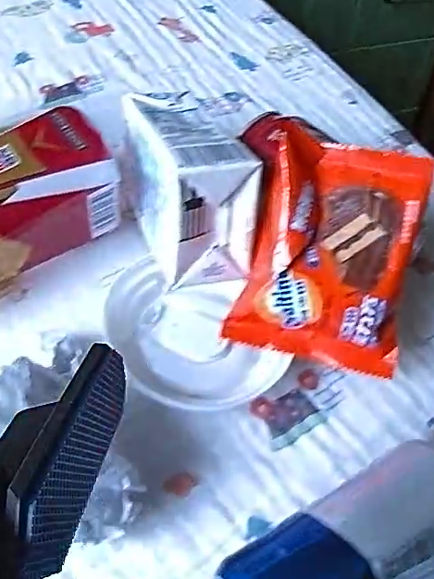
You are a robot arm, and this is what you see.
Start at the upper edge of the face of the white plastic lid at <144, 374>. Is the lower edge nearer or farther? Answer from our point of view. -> Nearer.
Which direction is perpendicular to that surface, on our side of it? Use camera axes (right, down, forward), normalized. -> [0.14, -0.58, -0.80]
